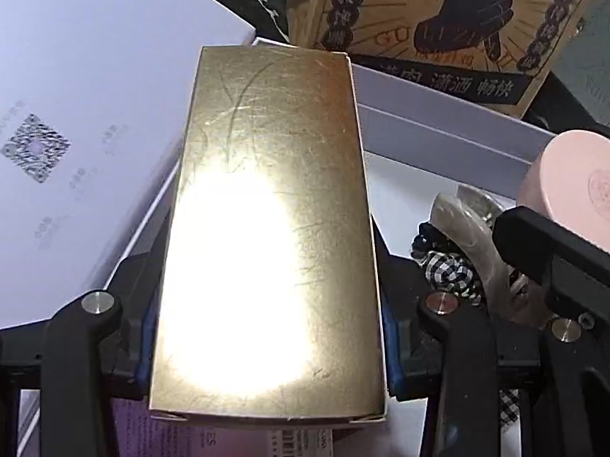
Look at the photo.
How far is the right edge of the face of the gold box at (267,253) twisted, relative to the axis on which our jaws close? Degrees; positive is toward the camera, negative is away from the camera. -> -2
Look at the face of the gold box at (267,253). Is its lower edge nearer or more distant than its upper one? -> nearer
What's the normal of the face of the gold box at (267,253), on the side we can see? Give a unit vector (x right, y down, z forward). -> x=0.13, y=-0.43, z=-0.89
